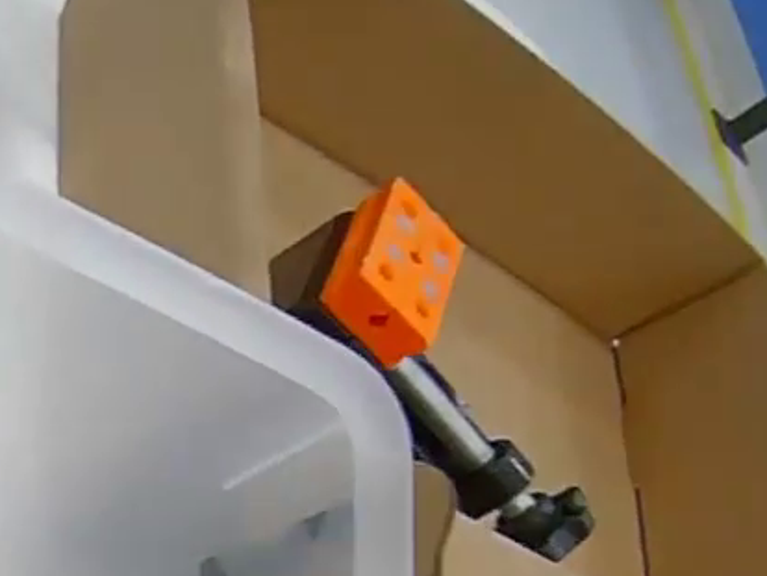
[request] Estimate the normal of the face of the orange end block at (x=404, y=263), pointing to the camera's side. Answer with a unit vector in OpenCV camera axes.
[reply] (0.74, -0.51, -0.44)
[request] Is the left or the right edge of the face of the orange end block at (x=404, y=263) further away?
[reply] Right.
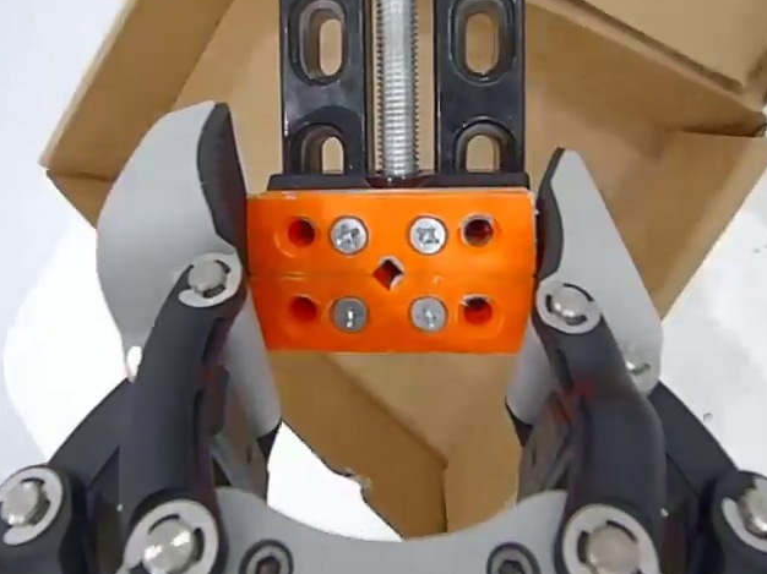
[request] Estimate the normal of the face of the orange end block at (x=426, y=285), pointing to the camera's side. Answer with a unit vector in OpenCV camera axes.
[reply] (-0.11, 0.35, -0.93)
